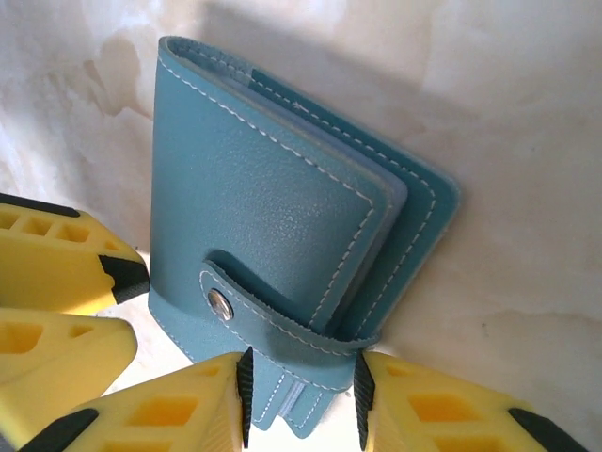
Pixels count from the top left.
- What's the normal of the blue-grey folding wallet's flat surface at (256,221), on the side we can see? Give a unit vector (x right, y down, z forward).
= [-0.58, 0.34, -0.74]
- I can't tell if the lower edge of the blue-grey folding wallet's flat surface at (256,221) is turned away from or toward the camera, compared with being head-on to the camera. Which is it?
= Away from the camera
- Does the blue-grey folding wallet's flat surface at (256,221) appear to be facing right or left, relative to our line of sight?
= Left
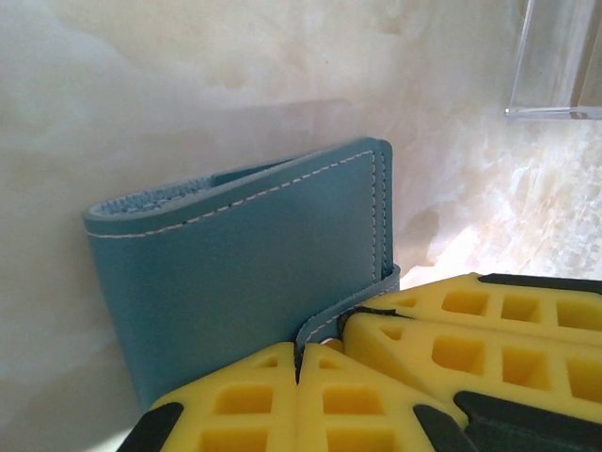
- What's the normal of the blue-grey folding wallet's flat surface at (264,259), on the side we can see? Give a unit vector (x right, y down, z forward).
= [0.62, 0.21, -0.75]
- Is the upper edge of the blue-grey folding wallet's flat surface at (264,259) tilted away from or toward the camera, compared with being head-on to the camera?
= Toward the camera
